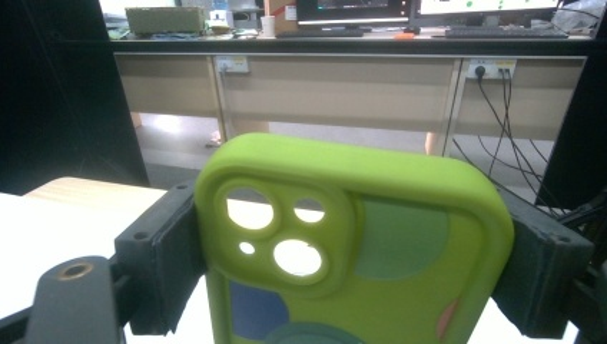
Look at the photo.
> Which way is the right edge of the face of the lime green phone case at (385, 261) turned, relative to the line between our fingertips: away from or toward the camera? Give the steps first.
Normal (right, down, forward): (-0.16, 0.36, -0.92)
Line between the fingertips: (1.00, 0.01, 0.01)
Result: toward the camera
